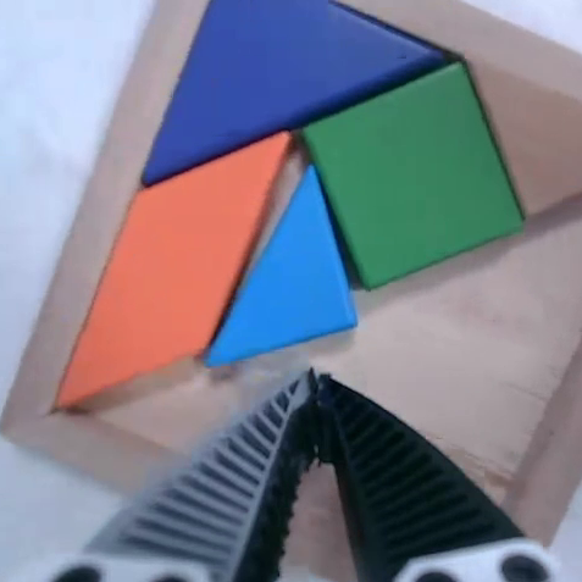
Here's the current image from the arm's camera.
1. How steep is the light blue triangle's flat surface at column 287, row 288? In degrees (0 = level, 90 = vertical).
3°.
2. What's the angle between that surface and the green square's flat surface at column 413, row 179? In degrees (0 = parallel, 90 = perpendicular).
4°.
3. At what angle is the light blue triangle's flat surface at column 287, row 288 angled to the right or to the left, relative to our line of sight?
11° to the left.
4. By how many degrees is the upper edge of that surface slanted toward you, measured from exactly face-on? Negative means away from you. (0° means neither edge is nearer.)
2
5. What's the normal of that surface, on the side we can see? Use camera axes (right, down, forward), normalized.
(-0.19, 0.03, -0.98)
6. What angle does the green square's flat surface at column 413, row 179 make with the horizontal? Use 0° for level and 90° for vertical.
1°.
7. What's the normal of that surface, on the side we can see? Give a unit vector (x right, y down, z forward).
(-0.12, 0.05, -0.99)
